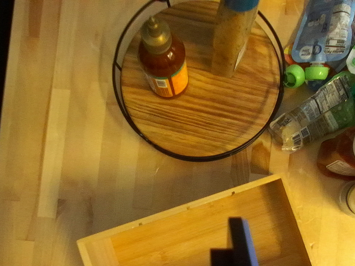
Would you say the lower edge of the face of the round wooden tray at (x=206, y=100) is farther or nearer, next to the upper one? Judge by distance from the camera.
nearer
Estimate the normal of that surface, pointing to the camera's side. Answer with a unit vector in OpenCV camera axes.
(-0.09, -0.19, -0.98)
